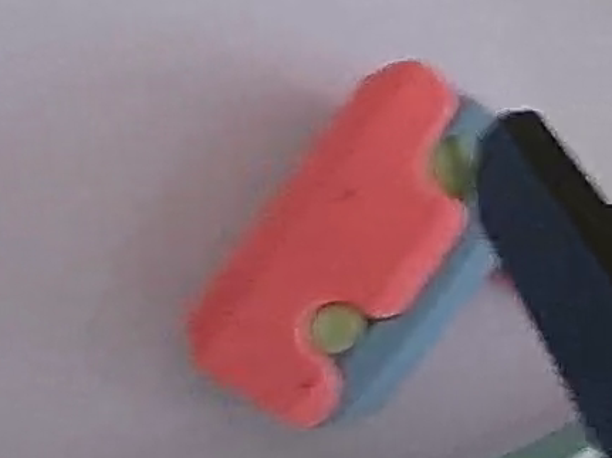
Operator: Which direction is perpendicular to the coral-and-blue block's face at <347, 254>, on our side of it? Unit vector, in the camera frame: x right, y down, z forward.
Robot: [0.07, 0.16, -0.98]
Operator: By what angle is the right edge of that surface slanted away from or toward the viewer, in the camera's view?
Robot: 7 degrees away from the viewer.
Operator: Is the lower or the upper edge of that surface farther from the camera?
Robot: The lower edge.
